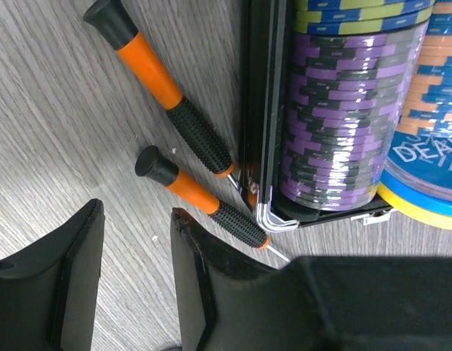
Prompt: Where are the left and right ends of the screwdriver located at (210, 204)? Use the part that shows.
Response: (139, 154) and (289, 261)

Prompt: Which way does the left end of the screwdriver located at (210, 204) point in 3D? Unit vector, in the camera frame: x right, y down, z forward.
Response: x=-0.61, y=-0.50, z=-0.61

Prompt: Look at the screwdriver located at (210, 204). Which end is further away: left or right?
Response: Right.

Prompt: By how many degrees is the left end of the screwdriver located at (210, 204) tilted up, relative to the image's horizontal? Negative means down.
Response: 35

